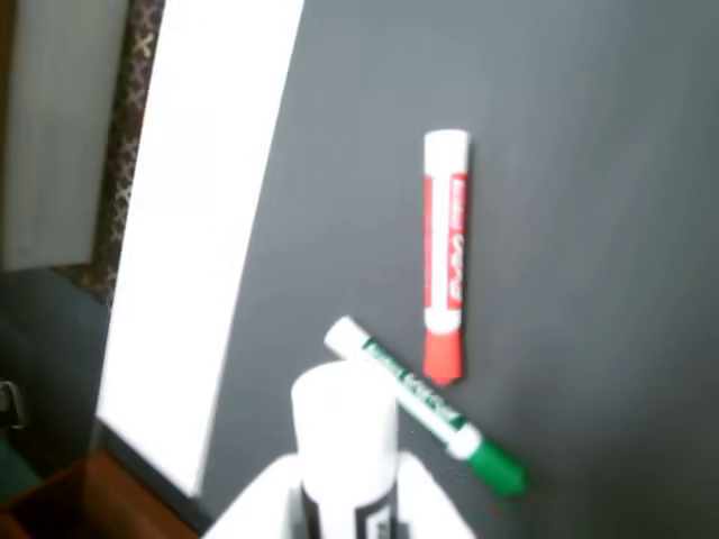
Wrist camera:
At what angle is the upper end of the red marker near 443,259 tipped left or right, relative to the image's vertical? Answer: 0°
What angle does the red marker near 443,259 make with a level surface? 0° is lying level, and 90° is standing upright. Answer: 0°
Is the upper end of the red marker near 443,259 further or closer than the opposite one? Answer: closer
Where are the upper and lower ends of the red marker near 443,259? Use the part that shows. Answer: 444,130 and 443,384
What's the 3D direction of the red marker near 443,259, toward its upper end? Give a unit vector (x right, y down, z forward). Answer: x=-0.03, y=-0.99, z=-0.17
